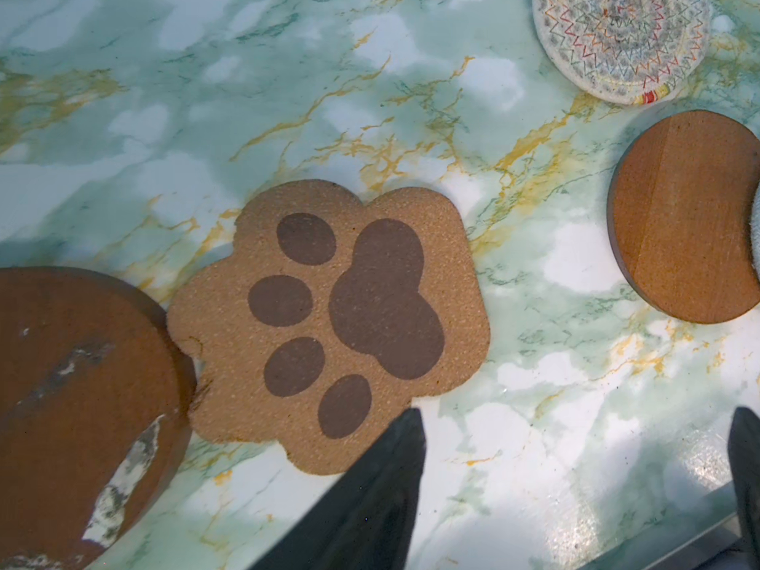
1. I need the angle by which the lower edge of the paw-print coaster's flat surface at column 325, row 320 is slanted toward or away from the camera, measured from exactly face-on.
9° away
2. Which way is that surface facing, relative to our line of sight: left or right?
left
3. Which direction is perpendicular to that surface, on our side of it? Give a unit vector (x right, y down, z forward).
(-0.20, 0.08, -0.98)
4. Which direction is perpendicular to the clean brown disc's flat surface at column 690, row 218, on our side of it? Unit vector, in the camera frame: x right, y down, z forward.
(-0.17, 0.07, -0.98)
